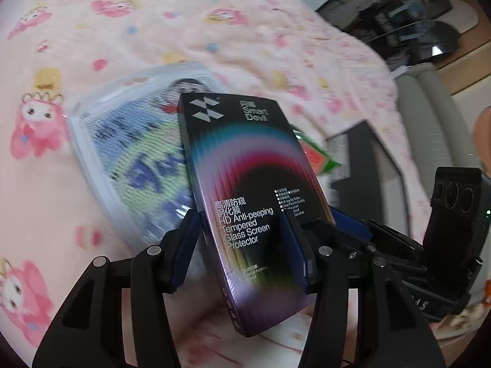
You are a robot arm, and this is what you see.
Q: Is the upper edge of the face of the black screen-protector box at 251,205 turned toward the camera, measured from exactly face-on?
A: No
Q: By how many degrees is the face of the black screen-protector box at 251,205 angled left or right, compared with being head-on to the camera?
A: Right by 24 degrees
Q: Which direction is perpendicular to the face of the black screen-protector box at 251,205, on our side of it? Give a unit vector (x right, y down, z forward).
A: x=0.36, y=-0.36, z=-0.86
